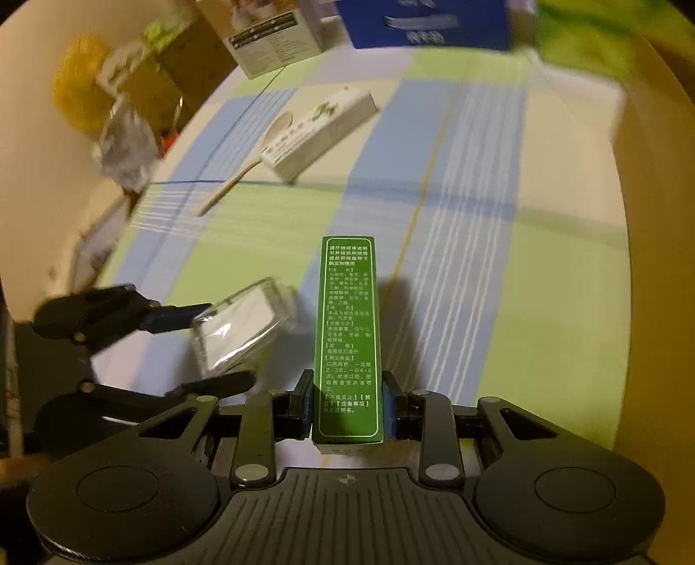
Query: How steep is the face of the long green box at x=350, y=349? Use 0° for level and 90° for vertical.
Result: 21 degrees
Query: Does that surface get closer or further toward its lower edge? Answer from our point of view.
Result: closer
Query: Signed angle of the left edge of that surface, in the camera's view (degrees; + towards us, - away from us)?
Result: 2
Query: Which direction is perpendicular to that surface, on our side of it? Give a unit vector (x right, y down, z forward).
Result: [0.03, -0.50, -0.87]
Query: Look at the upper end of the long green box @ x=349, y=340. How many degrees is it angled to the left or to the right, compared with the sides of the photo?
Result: 1 degree to the left
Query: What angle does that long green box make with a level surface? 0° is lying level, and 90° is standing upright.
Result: 5 degrees
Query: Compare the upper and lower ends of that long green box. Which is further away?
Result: the upper end
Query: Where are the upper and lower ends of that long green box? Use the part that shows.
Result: x=346, y=235 and x=350, y=443
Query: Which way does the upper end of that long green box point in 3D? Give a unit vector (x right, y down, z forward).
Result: [-0.02, -0.87, 0.50]
